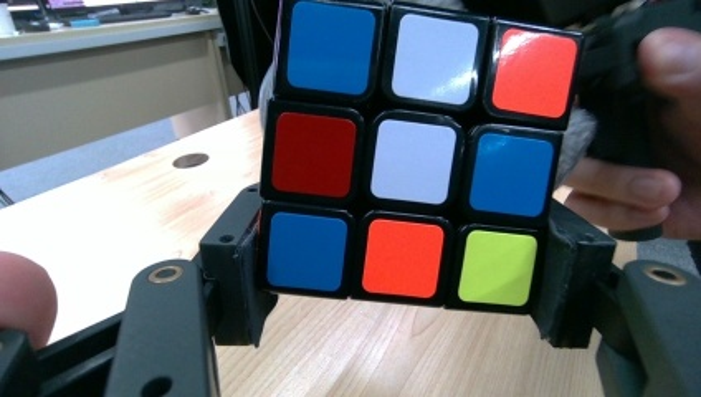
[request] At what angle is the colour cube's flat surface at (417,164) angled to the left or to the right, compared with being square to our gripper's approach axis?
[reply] To the right by 1°
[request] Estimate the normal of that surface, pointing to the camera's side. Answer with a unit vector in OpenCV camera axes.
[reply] (0.01, 0.18, -0.98)
